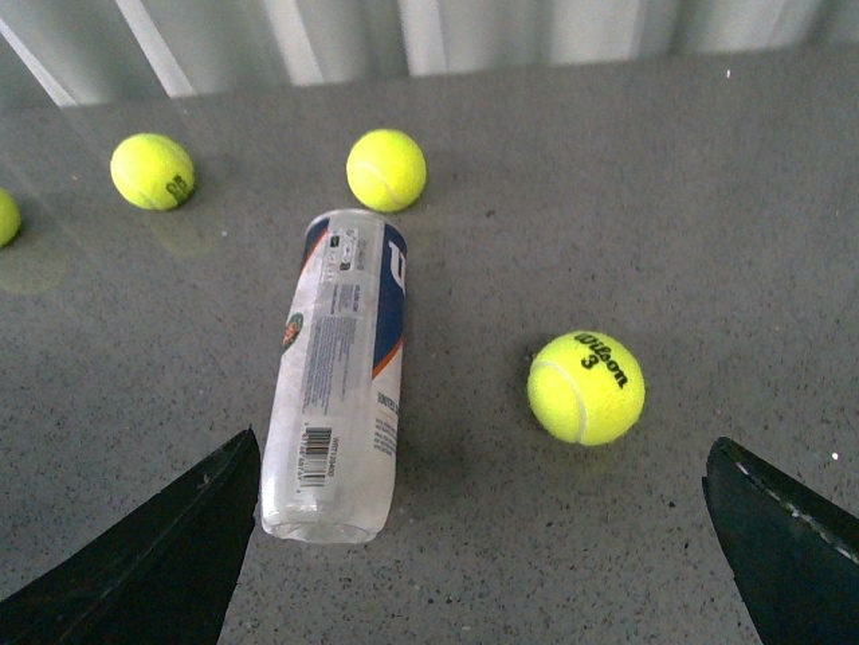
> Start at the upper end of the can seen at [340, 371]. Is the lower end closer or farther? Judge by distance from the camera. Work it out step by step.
Ends: lower [320, 542]; upper [360, 209]
Axis, upper to lower (right, down, forward): (-0.01, 0.81, -0.59)
Result: Closer
